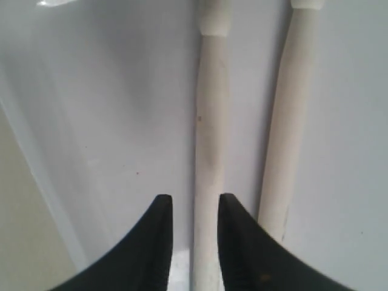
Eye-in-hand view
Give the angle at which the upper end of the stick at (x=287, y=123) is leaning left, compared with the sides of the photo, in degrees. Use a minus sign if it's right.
-8
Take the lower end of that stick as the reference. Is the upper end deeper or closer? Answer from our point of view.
Closer
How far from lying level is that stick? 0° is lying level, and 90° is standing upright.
0 degrees
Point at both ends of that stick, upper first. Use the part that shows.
(x=306, y=0) and (x=271, y=240)
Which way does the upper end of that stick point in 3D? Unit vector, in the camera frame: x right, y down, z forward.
[0.05, -0.95, -0.31]
